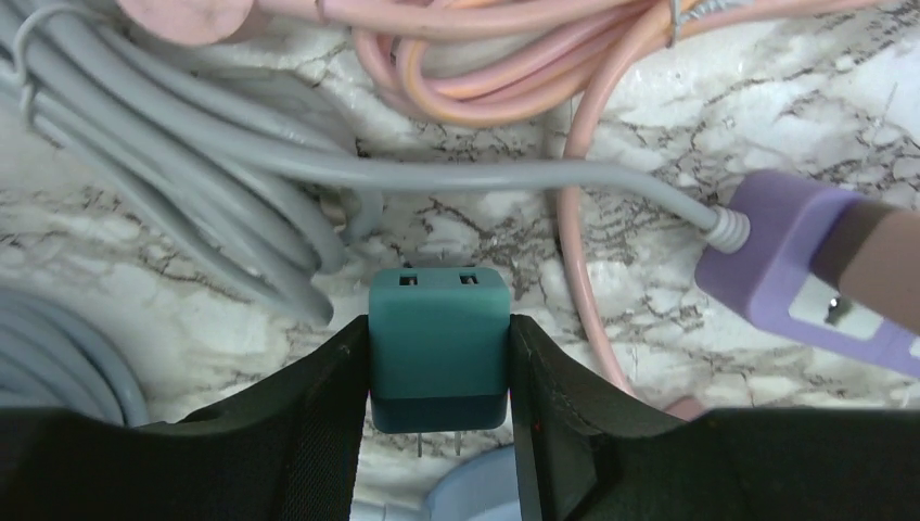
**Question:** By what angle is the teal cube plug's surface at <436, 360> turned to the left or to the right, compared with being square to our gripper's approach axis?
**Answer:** right by 6 degrees

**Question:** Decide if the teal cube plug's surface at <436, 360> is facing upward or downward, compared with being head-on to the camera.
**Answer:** down

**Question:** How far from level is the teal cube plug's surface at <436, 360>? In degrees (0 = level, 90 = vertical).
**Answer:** 8 degrees

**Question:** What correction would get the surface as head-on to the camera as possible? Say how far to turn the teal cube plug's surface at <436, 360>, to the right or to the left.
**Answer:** turn it left by 3 degrees

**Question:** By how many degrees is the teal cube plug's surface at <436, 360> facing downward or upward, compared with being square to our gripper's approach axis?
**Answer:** up by 38 degrees

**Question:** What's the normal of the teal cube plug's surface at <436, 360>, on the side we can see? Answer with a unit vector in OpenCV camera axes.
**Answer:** (0.09, 0.21, -0.97)

